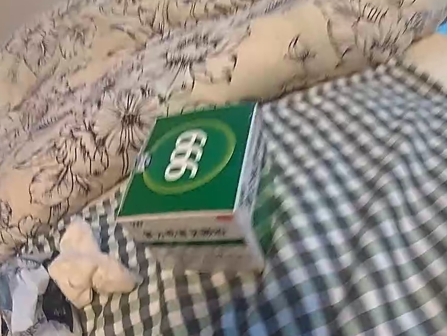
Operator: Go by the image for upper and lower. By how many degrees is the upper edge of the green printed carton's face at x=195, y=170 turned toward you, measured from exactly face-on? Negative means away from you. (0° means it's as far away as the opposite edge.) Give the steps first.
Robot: Normal (right, down, forward): [-0.29, -0.64, -0.71]
Result: -42
